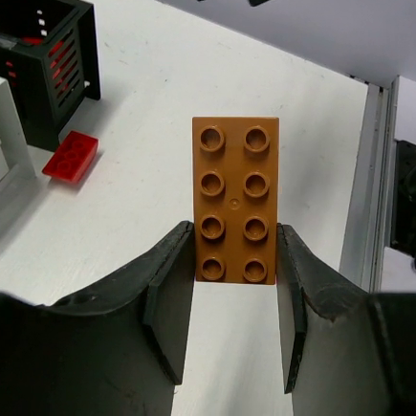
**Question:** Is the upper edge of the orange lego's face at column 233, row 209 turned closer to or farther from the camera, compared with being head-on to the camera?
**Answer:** Closer

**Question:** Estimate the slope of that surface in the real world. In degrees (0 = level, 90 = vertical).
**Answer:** 48°

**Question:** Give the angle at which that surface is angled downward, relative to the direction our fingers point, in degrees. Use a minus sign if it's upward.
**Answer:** -42

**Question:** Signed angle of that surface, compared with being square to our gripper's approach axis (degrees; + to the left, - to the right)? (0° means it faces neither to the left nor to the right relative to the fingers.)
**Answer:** 5

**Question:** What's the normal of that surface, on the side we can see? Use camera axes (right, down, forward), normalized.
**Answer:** (-0.18, 0.19, -0.96)

